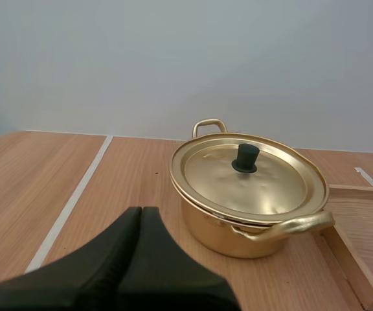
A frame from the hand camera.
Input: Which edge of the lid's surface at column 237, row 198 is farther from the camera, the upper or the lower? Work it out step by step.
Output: Normal (right, down, forward): x=0.05, y=-0.87, z=-0.50
Result: the upper edge
